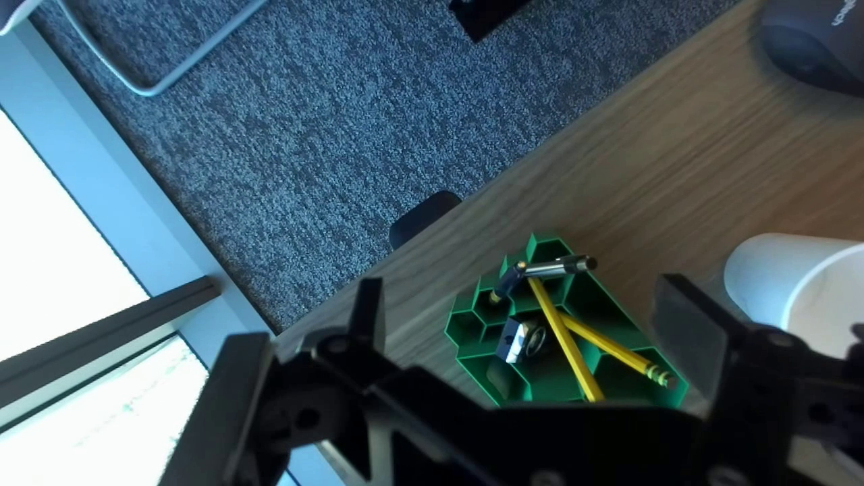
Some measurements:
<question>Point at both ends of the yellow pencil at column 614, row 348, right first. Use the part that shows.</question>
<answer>column 676, row 385 and column 558, row 315</answer>
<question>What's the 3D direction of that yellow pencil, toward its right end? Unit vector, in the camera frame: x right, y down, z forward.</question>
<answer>(0.35, 0.21, -0.91)</answer>
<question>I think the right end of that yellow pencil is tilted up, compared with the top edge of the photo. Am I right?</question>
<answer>No</answer>
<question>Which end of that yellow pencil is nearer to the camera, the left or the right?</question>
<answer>Right</answer>
